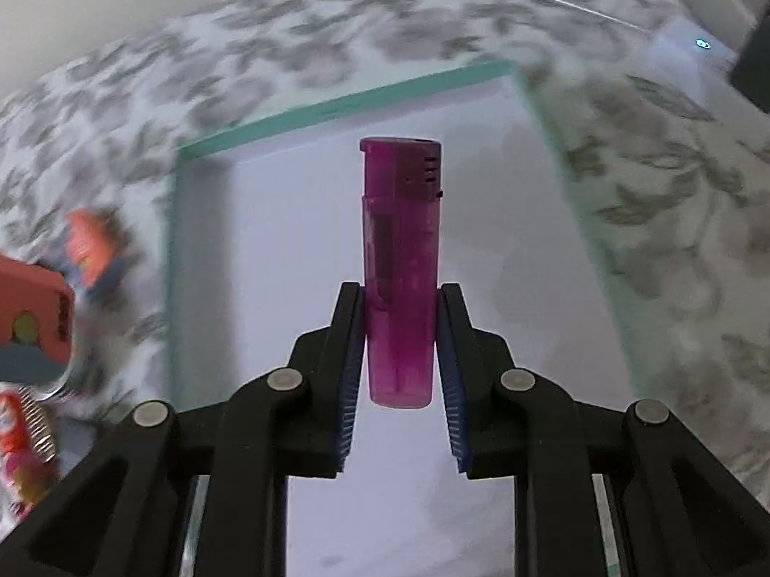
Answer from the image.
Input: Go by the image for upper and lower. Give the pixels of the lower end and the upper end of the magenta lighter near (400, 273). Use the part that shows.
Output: (401, 409) and (398, 137)
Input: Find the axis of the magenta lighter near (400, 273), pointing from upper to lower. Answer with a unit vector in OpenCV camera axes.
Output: (0.02, 0.93, 0.36)
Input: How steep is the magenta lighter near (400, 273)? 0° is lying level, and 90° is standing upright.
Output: 37 degrees.
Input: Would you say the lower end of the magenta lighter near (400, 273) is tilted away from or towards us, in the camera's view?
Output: Away from us.
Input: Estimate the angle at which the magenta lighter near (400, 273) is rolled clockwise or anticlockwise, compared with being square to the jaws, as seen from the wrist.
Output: 1 degree anticlockwise.
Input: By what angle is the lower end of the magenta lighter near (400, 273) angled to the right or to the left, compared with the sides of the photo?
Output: 1 degree to the right.
